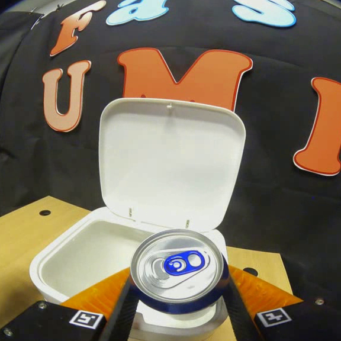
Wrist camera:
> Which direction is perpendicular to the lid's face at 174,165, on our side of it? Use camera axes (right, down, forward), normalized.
(-0.23, 0.32, -0.92)
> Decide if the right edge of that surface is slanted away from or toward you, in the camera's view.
toward
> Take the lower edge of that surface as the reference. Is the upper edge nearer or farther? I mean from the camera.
nearer
